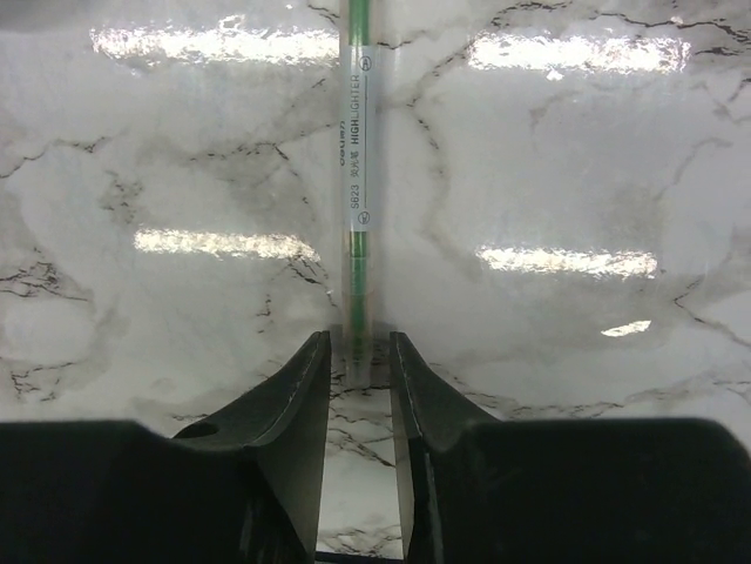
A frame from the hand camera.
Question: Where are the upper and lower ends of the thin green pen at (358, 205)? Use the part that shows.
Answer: (358, 0) and (357, 387)

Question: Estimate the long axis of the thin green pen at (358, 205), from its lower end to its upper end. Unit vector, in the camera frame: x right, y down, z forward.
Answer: x=0.01, y=-0.95, z=-0.31

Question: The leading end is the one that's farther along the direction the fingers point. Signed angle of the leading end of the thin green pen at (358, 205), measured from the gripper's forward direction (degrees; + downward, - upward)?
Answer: -59

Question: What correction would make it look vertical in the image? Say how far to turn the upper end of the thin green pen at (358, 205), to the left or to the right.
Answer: 0 degrees

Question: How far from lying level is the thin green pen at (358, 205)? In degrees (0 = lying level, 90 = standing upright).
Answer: 1 degree

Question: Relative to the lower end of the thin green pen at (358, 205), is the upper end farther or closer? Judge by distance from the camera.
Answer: closer

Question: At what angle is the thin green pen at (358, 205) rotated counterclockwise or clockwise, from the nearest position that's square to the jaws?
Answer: 2 degrees clockwise

